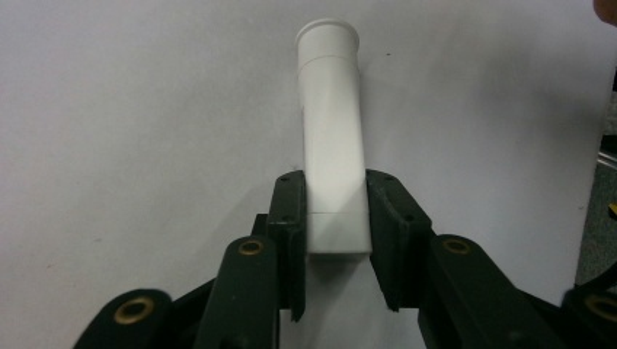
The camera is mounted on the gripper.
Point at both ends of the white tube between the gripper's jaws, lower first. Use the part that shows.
(345, 255) and (319, 19)
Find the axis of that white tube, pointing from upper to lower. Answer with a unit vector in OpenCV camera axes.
(0.06, 0.90, -0.44)
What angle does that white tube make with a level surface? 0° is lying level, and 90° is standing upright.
1 degree
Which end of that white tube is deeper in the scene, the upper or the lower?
the upper end
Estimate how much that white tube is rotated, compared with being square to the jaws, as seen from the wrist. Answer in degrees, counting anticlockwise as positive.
5
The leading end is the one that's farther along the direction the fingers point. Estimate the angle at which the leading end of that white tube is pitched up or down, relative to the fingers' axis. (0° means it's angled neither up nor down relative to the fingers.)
up by 46 degrees
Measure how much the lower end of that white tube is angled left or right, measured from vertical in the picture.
right by 6 degrees
